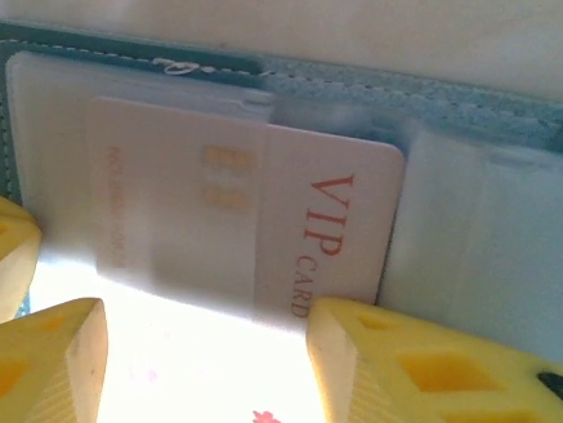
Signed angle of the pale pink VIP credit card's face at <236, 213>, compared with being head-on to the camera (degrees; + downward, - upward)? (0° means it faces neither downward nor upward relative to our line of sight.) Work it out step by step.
Normal (right, down, forward): [-0.21, 0.47, -0.86]
Result: 30

